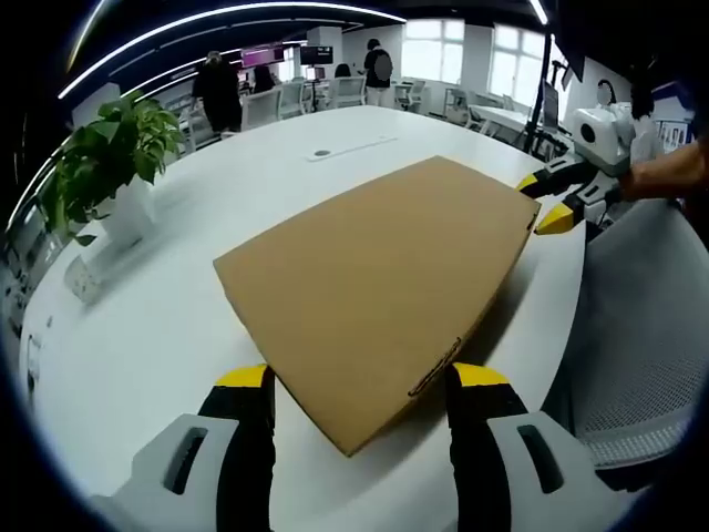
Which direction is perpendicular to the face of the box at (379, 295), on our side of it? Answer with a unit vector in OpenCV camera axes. [-0.02, -0.67, -0.74]
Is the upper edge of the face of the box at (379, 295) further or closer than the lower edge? Further.
